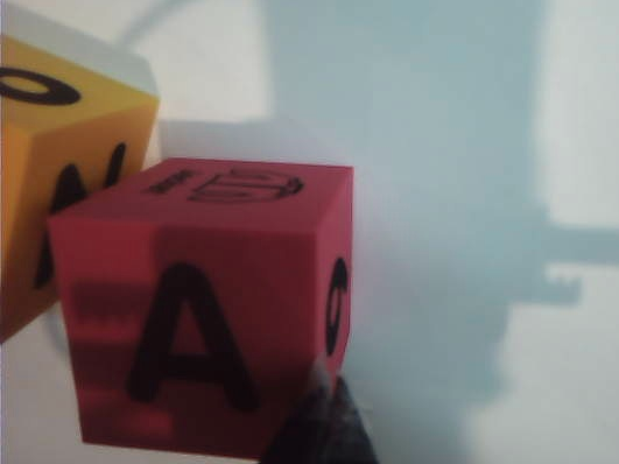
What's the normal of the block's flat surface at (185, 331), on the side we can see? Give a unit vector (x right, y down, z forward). [-0.17, 0.36, -0.92]
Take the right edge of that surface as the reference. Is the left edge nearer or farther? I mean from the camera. farther
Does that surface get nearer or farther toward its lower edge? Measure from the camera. farther
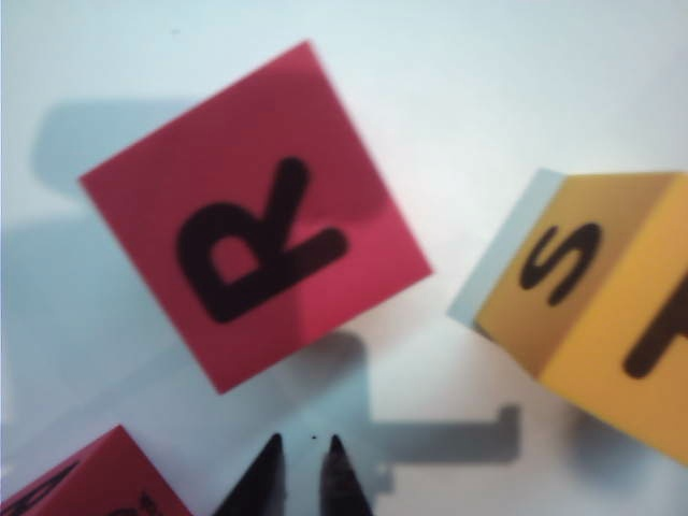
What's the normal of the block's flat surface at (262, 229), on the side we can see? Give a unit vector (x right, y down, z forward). [0.00, 0.15, -0.99]
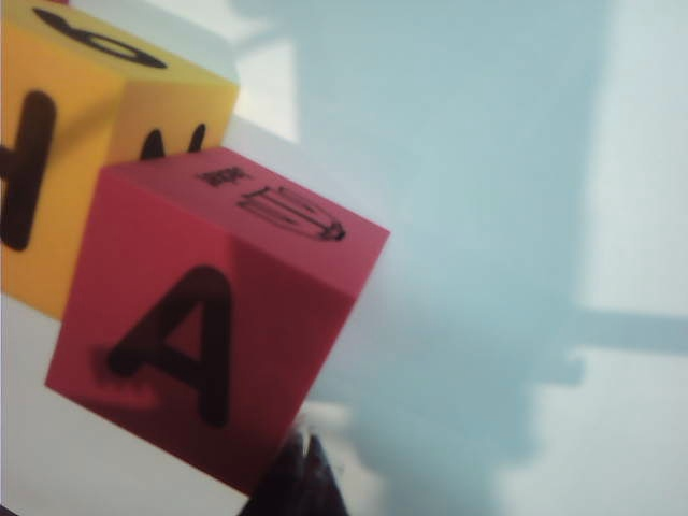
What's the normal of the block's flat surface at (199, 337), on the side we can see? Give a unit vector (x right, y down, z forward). [-0.17, 0.28, -0.94]
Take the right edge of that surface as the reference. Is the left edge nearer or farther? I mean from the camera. farther
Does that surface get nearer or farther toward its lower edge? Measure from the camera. farther
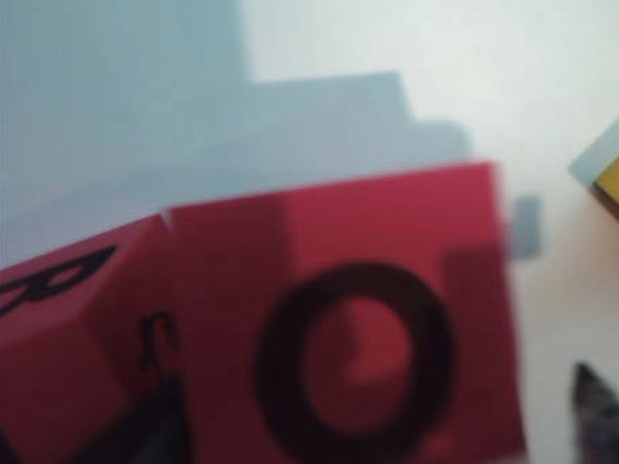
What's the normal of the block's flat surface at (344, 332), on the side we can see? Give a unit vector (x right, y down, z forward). [-0.03, 0.09, -1.00]
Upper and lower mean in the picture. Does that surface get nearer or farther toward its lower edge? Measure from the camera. farther
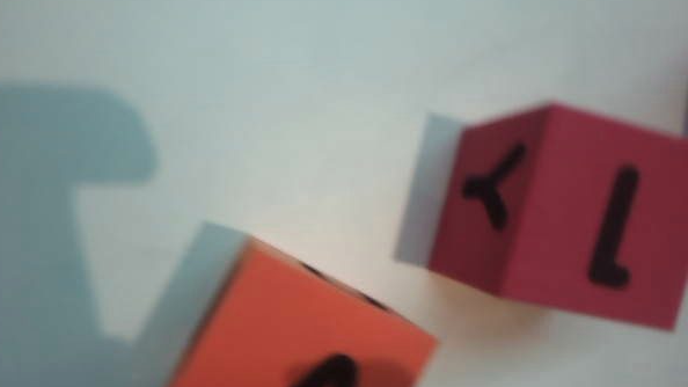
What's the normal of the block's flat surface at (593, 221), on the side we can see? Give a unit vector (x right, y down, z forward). [0.19, -0.02, -0.98]
